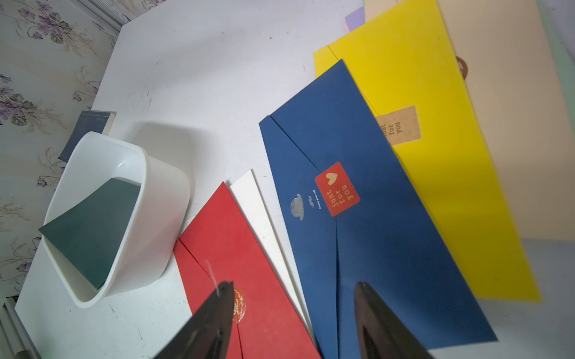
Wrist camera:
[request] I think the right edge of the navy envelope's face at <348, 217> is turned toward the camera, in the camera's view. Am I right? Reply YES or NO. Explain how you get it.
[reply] Normal (right, down, forward): (-0.48, -0.23, -0.85)
Result: YES
